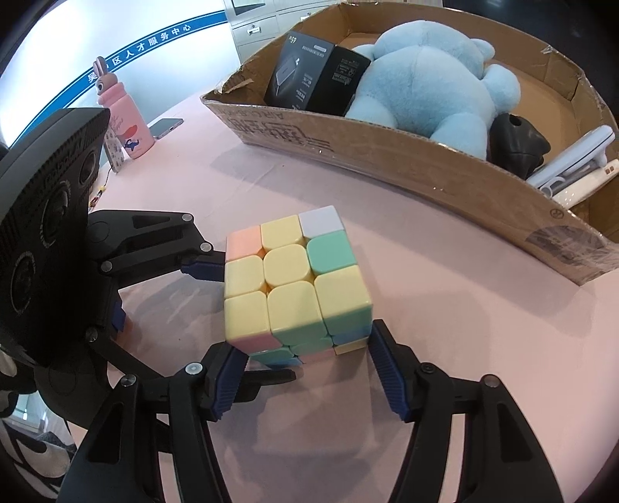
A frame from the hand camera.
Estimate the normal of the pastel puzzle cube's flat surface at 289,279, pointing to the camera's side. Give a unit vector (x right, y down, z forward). x=-0.14, y=-0.62, z=-0.77
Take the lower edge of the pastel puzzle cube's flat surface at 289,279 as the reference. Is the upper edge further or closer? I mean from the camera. further
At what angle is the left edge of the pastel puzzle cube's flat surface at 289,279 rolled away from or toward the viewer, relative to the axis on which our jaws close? away by 9 degrees
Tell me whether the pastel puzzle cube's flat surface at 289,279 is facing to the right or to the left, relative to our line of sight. left
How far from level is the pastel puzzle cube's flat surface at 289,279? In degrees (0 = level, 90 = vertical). 4 degrees
